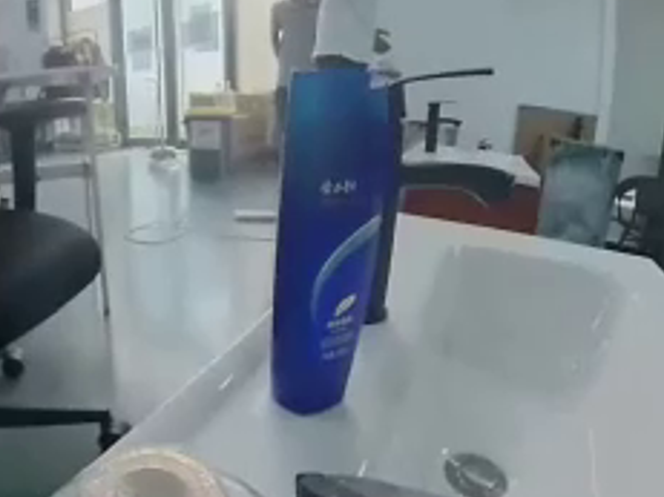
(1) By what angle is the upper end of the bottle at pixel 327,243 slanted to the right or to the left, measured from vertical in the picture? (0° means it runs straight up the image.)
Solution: 8 degrees right
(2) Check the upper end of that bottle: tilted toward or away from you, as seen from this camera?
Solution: toward
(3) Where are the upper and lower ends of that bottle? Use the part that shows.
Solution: 346,69 and 296,412
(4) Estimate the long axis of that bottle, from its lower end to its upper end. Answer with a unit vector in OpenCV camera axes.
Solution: (0.14, -0.94, -0.31)
